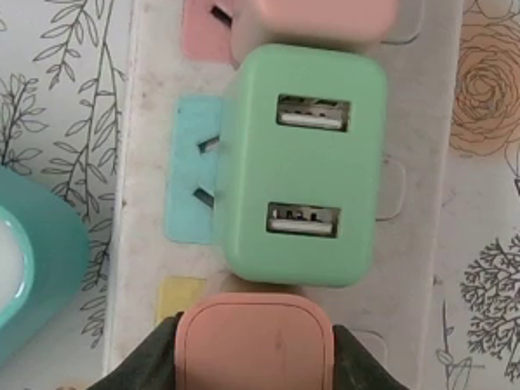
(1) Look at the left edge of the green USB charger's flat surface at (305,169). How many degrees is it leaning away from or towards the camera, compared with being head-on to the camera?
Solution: towards by 9°
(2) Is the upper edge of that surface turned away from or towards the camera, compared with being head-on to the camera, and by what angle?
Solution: away by 3°
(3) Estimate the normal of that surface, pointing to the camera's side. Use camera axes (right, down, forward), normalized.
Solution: x=0.09, y=-0.01, z=-1.00
